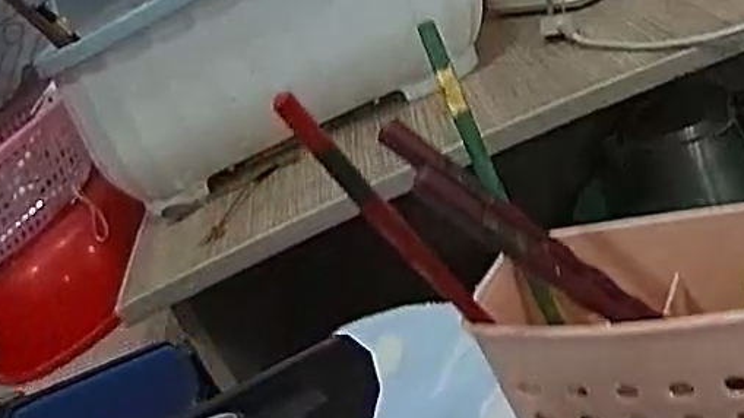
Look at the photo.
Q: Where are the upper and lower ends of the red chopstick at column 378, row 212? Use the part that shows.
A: column 276, row 94 and column 485, row 325
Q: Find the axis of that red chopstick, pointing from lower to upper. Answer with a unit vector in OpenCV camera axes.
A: x=-0.63, y=-0.67, z=-0.40
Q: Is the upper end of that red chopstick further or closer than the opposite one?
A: closer
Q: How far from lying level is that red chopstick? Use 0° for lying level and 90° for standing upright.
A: 76 deg
